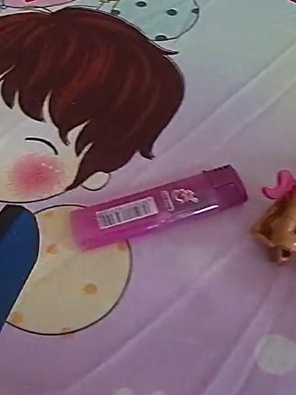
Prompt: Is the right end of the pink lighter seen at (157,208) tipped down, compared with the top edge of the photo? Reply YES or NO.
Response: NO

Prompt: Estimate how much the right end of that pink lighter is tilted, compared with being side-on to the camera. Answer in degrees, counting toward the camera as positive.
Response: -8

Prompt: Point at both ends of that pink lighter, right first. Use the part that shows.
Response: (242,178) and (71,234)

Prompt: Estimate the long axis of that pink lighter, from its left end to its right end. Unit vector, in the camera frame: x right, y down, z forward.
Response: [0.94, -0.31, 0.12]

